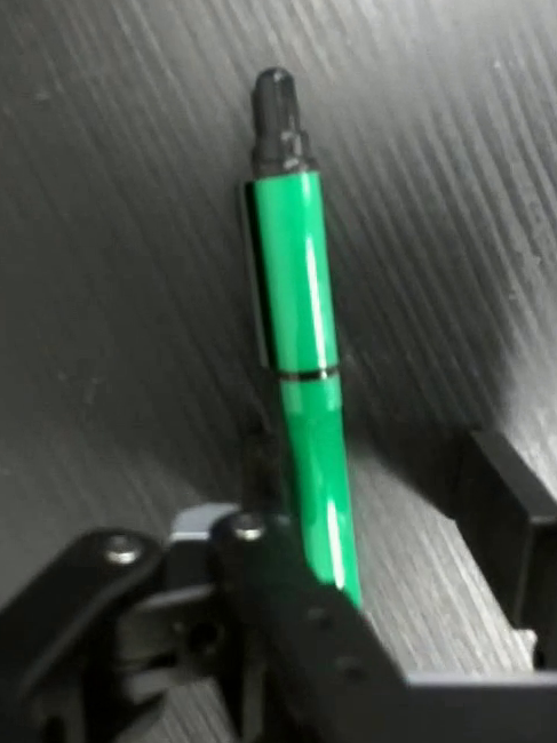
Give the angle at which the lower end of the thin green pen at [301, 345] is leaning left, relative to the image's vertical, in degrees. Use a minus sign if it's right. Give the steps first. Ends: lower [334, 611]; upper [268, 69]
Result: -7
